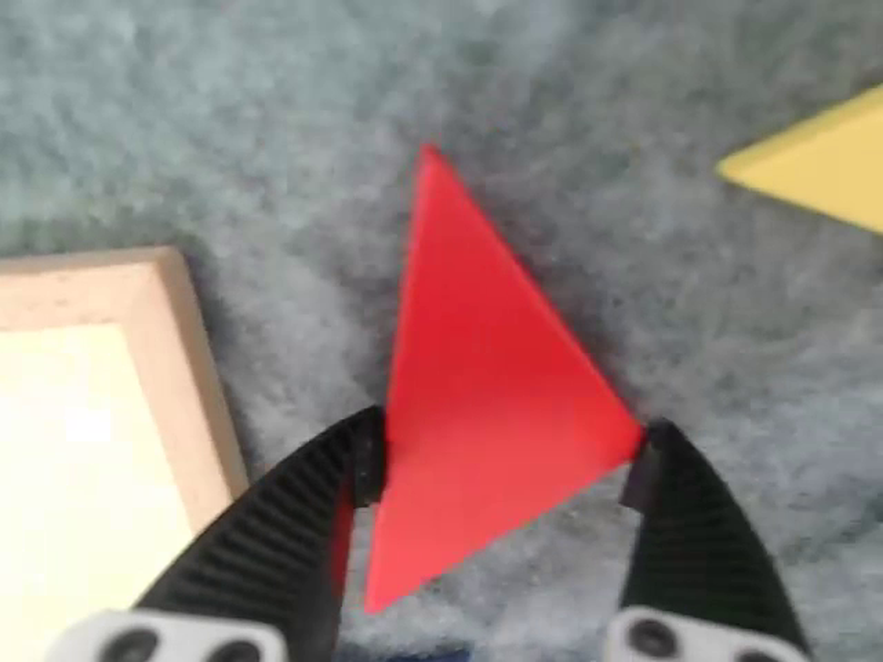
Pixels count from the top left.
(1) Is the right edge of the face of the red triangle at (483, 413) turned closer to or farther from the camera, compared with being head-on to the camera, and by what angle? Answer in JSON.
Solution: {"direction": "farther", "degrees": 3}
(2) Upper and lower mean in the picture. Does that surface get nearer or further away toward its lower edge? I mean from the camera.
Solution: Further away.
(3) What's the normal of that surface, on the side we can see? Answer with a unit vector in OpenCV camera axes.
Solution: x=-0.01, y=0.45, z=-0.89
